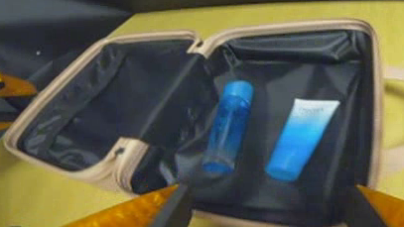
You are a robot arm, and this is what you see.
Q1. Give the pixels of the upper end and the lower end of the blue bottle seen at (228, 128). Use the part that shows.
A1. (241, 80) and (216, 175)

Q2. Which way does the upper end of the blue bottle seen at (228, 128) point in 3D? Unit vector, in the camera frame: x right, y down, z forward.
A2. x=0.24, y=-0.83, z=0.50

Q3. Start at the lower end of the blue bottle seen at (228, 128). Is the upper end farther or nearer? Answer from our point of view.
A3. Farther.

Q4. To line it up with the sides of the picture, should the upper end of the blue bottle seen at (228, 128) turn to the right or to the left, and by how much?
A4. Turn it left by 14°.

